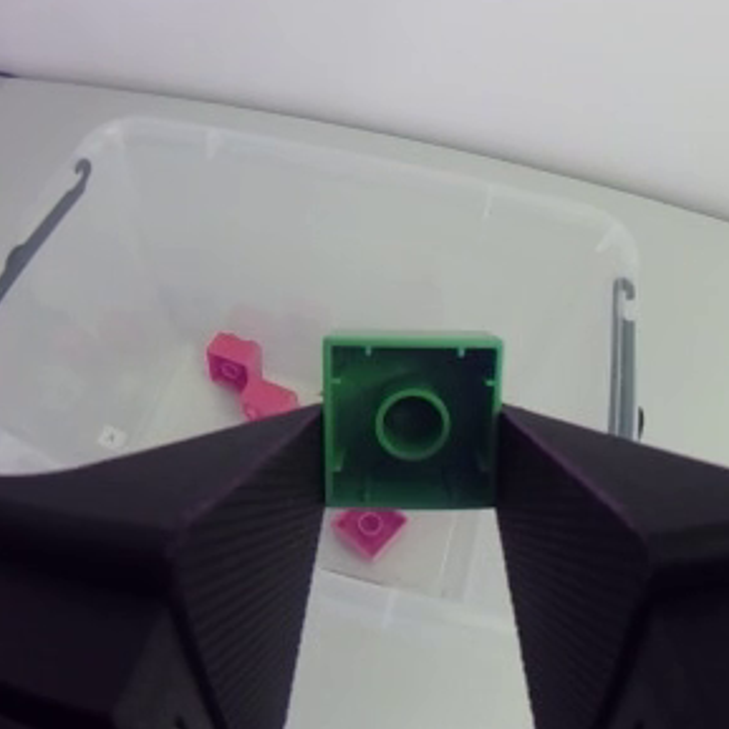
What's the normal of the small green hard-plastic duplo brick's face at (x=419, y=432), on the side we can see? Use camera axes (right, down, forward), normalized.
x=-0.06, y=0.20, z=-0.98
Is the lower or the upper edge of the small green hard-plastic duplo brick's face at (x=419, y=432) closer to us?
The upper edge
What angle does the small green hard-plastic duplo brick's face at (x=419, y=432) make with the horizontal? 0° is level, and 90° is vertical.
43°
